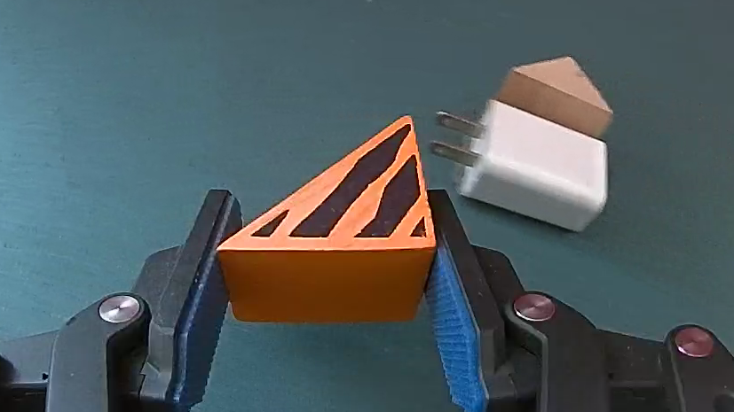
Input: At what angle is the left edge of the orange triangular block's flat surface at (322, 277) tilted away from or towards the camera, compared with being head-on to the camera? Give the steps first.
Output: Normal (right, down, forward): (0.08, 0.72, -0.69)
Result: towards the camera by 2°
